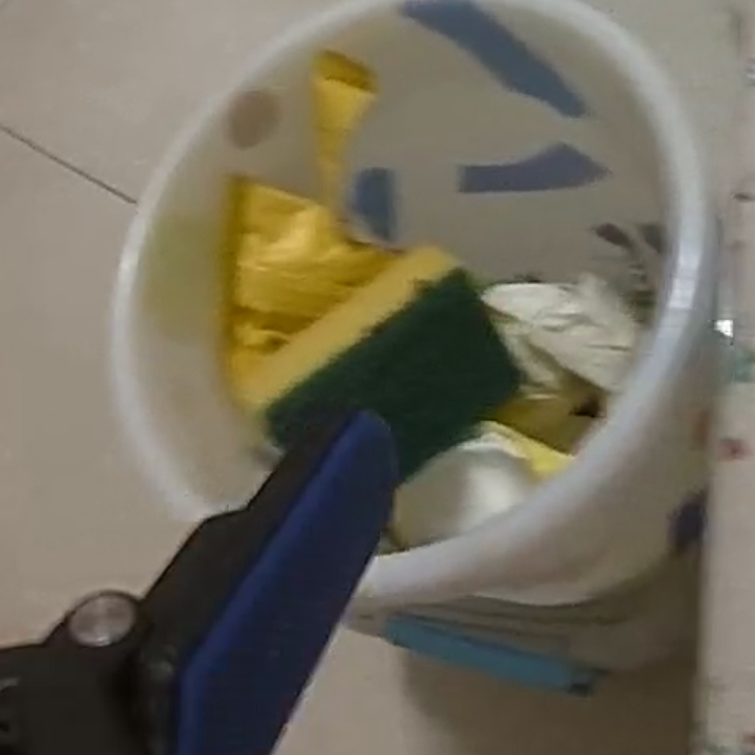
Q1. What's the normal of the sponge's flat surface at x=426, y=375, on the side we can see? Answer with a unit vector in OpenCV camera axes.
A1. (0.43, 0.43, -0.79)

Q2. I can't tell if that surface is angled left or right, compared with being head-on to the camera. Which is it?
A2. Right.

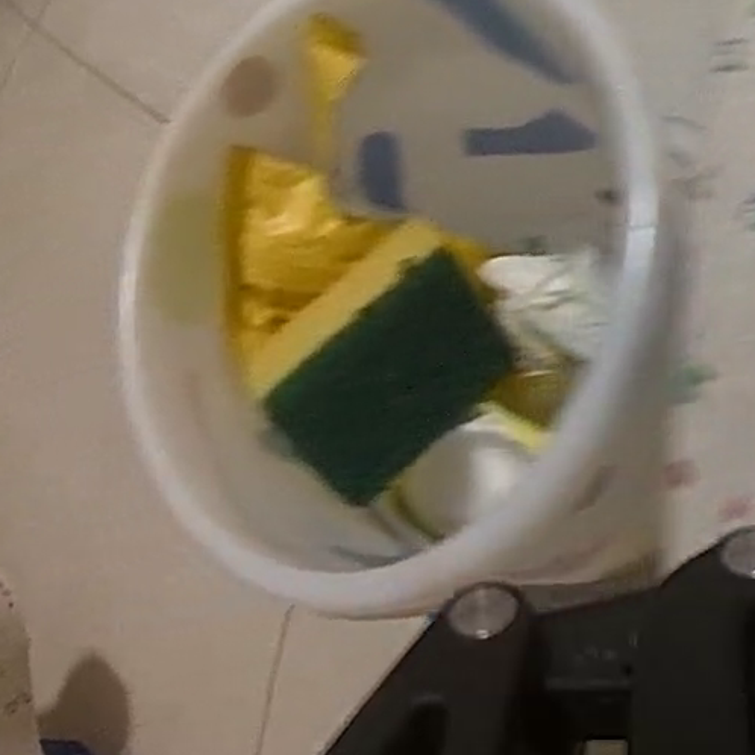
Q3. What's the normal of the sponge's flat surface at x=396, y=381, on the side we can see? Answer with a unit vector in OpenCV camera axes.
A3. (0.32, 0.46, -0.83)

